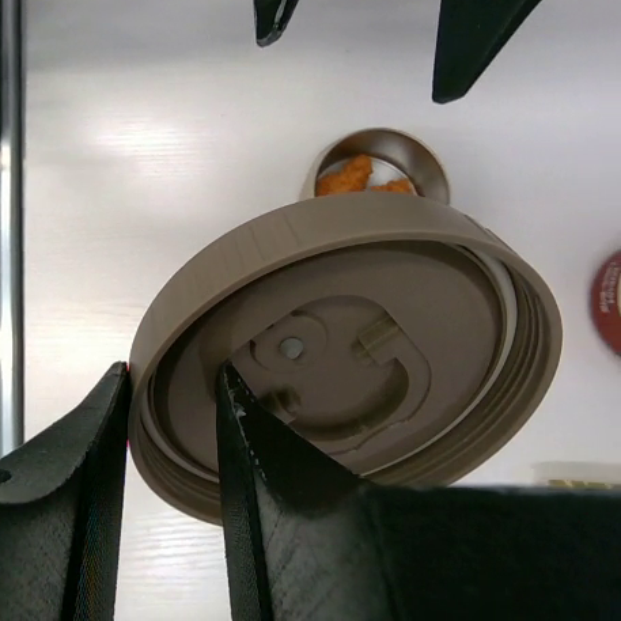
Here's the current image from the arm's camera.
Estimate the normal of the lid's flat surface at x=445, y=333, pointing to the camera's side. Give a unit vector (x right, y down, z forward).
[0.26, 0.60, -0.75]
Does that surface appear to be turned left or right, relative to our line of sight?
right
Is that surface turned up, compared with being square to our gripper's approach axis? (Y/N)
Y
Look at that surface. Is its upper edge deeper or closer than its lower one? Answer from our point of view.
closer
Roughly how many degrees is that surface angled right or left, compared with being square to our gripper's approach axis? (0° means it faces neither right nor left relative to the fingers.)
4 deg right
